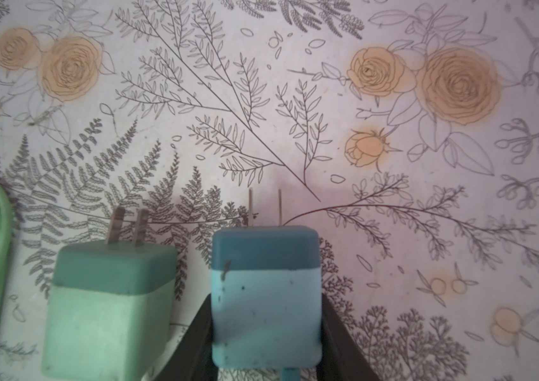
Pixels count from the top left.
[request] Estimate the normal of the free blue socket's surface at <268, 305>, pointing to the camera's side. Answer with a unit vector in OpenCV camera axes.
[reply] [0.01, -0.08, -1.00]
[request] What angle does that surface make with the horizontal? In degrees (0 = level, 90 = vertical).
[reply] 5 deg
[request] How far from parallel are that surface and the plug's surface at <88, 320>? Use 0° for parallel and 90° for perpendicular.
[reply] 8 deg
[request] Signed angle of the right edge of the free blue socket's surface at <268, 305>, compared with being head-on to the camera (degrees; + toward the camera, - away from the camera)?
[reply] 0
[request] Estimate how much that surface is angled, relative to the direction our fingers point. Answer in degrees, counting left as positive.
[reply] 1
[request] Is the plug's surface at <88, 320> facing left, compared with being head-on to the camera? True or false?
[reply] true
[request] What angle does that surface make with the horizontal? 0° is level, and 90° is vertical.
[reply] 5 deg
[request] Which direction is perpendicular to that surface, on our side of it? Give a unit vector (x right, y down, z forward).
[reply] [-0.14, -0.07, -0.99]
